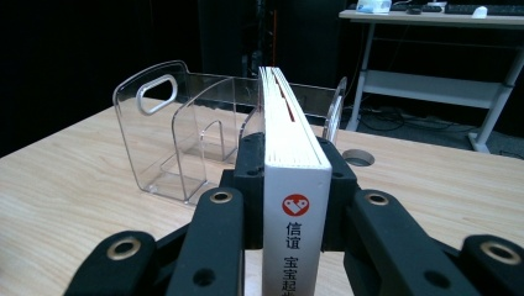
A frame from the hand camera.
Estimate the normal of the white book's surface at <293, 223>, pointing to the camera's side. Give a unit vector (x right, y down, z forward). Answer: x=0.02, y=0.37, z=-0.93
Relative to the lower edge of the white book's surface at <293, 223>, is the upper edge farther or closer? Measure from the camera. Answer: Closer.
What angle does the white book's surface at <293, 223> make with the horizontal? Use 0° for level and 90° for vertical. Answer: 80 degrees.
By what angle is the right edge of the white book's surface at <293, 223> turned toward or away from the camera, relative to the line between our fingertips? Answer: 1 degree away from the camera.
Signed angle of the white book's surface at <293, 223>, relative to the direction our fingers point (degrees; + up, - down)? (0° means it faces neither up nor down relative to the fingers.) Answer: -4
